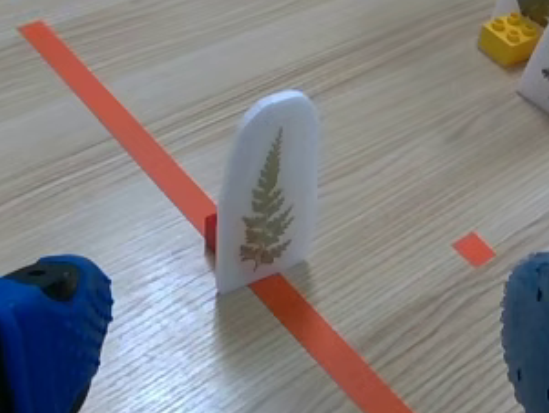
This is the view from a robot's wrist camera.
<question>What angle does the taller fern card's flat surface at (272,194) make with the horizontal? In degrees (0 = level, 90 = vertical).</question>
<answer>89°</answer>
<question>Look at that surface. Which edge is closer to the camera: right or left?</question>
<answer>The left edge</answer>
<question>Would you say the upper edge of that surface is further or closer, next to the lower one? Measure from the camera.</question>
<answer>Closer</answer>
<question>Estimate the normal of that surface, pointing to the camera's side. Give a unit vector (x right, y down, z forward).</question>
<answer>x=0.52, y=0.67, z=-0.53</answer>
